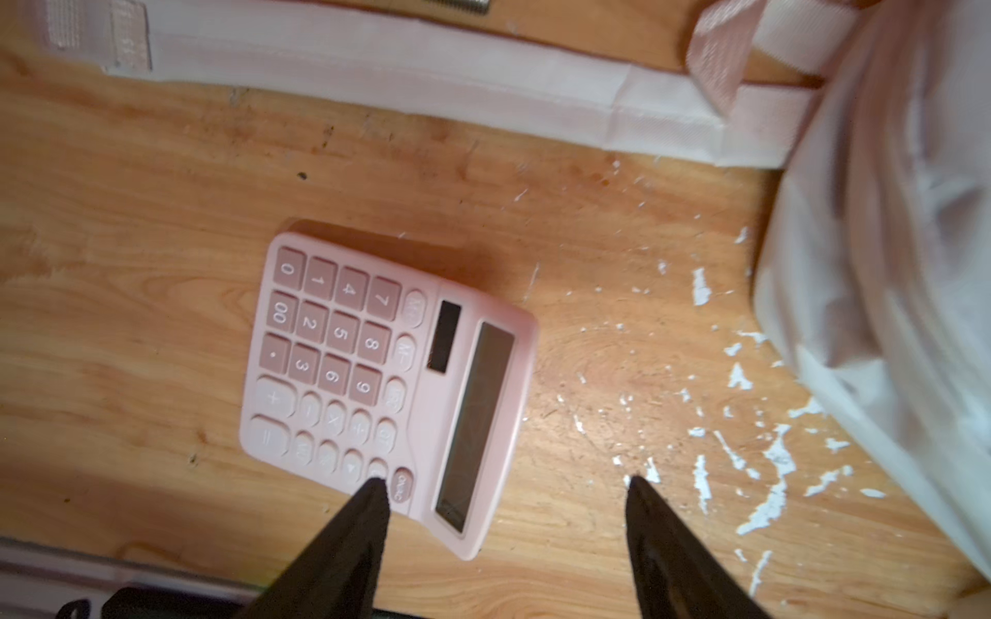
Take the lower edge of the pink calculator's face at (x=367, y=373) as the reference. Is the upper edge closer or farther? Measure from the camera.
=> closer
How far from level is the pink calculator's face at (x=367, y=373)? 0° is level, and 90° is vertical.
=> 8°
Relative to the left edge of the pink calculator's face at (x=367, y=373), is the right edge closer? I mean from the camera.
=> yes
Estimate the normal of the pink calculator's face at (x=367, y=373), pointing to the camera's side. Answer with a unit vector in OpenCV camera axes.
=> (-0.14, 0.13, -0.98)
